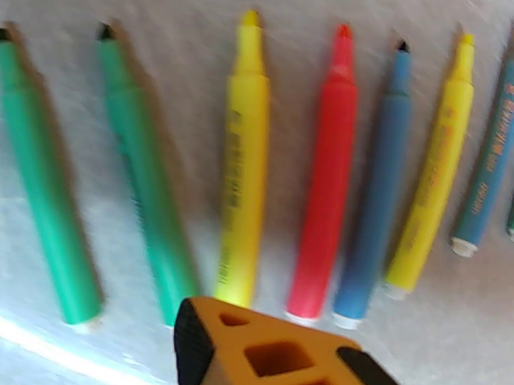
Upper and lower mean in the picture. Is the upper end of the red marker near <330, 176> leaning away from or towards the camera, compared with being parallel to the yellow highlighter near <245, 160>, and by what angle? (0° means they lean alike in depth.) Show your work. Ends: upper <341, 24>; lower <299, 323>
Axis, lower to upper (right, down, forward): x=0.13, y=-0.99, z=-0.05
Other ends: upper <247, 10>; lower <230, 306>
Other axis, lower to upper: x=0.05, y=-1.00, z=-0.07
Result: 2° away
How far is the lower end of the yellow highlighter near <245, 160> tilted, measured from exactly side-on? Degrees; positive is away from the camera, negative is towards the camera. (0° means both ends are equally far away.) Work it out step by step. Ends: lower <230, 306>; upper <247, 10>
Axis, upper to lower (right, down, forward): x=-0.05, y=1.00, z=0.07
Result: 0
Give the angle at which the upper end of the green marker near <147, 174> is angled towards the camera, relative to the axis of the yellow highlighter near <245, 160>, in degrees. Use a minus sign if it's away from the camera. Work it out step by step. Ends: upper <102, 25>; lower <186, 320>
Axis, lower to upper (right, down, forward): x=-0.27, y=-0.94, z=-0.20
Other ends: upper <247, 10>; lower <230, 306>
Other axis, lower to upper: x=0.05, y=-1.00, z=-0.07
Result: 3
